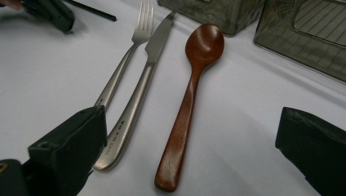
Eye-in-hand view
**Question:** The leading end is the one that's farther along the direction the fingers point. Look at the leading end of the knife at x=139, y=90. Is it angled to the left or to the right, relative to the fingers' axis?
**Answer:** To the right

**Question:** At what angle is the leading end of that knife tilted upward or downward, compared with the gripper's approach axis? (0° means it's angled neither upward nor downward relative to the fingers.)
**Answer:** Upward by 34 degrees

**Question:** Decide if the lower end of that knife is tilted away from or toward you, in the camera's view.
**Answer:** Toward me

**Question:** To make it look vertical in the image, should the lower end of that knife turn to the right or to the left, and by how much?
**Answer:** Turn it to the right by 22 degrees

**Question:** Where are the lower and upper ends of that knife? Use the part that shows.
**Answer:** x=106, y=172 and x=171, y=10

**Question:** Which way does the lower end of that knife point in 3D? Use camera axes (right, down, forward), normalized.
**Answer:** [-0.18, 0.77, -0.60]

